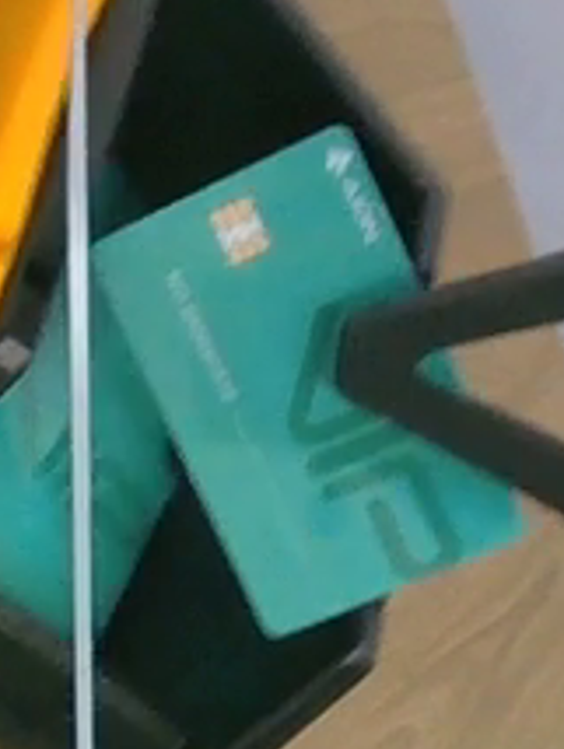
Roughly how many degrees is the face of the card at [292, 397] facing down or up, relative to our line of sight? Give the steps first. Normal (right, down, forward): (-0.04, 0.14, -0.99)
Result: 9 deg down
